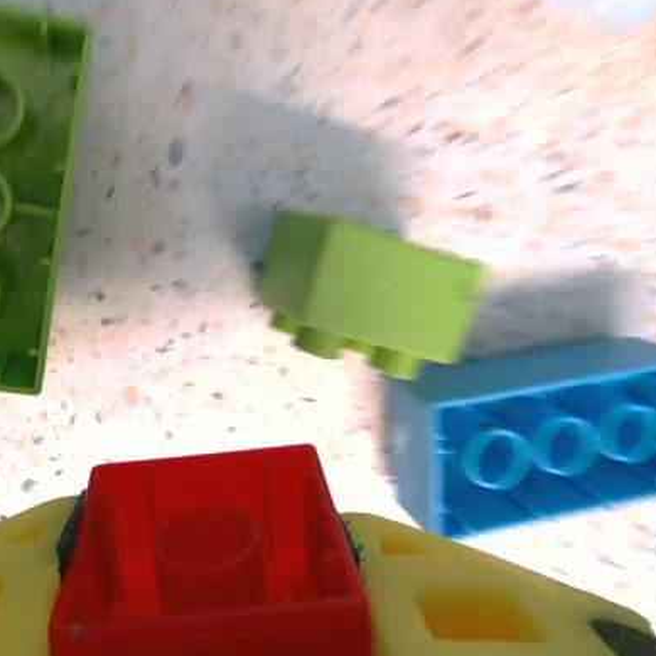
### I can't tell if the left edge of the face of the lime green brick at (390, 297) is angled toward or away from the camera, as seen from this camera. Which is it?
Toward.

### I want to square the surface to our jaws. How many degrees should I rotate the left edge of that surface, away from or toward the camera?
Turn it away from the camera by 10 degrees.

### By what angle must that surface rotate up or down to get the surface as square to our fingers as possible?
Turn it down by 16 degrees.

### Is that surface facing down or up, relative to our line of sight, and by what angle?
Down by 12 degrees.

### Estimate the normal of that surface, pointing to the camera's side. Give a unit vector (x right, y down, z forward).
x=0.33, y=0.23, z=-0.92

